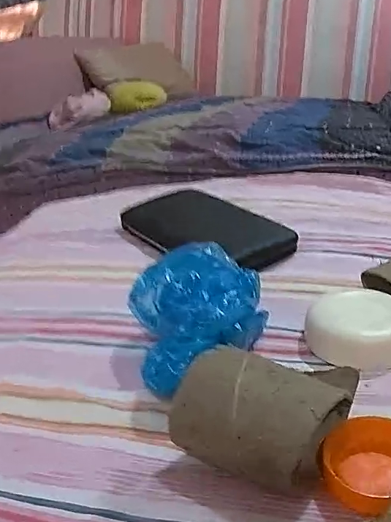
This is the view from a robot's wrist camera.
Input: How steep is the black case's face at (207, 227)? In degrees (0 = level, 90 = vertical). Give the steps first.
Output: Normal (right, down, forward): x=-0.12, y=-0.85, z=-0.51
Up: x=-0.08, y=-0.91, z=-0.40
Result: 7°.
